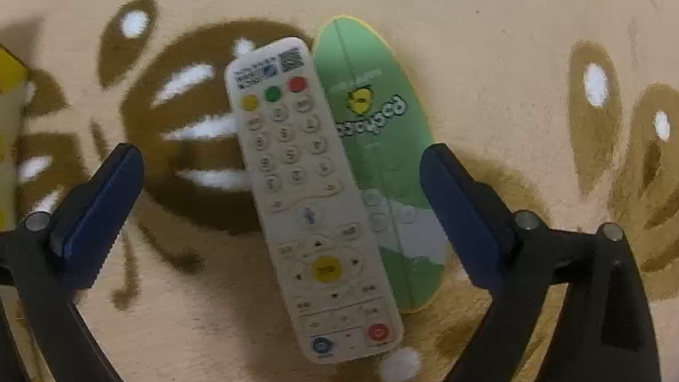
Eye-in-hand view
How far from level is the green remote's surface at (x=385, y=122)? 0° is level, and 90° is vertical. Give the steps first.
Normal (right, down, forward): x=-0.23, y=-0.06, z=-0.97
Up: x=0.06, y=-0.15, z=-0.99
Result: 18°
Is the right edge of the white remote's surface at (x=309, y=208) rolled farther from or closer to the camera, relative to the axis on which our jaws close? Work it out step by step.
Normal (right, down, forward): x=-0.18, y=-0.01, z=-0.98
Line between the fingertips: x=0.99, y=-0.03, z=0.16
Result: closer
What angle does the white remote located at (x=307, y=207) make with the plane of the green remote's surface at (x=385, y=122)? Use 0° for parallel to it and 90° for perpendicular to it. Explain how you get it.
Ends: lower (x=357, y=362); upper (x=260, y=46)
Axis, upper to lower (right, down, forward): x=0.31, y=0.95, z=-0.07
Other normal: x=-0.23, y=-0.06, z=-0.97
Result: 3°
